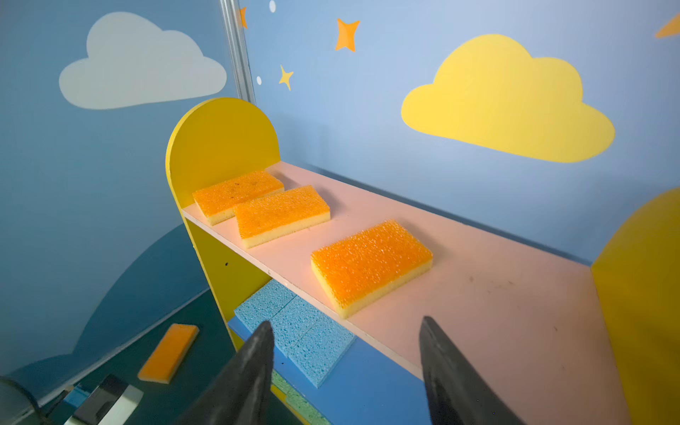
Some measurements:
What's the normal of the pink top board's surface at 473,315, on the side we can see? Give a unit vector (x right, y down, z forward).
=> x=-0.01, y=-0.82, z=-0.57
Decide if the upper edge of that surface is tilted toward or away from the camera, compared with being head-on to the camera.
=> Away
